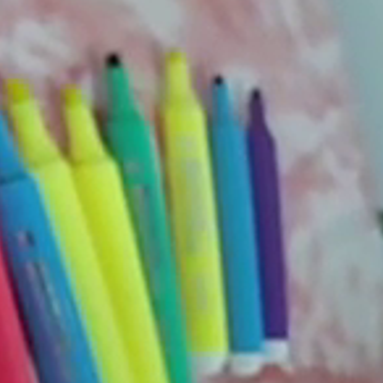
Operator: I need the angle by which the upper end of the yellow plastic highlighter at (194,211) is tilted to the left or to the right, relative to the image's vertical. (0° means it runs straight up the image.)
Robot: 7° left
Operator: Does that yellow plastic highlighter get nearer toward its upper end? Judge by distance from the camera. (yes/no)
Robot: no
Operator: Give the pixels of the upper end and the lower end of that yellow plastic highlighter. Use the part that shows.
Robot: (172,53) and (211,371)
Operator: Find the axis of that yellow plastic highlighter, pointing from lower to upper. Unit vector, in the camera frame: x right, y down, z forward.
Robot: x=-0.10, y=-0.94, z=0.32
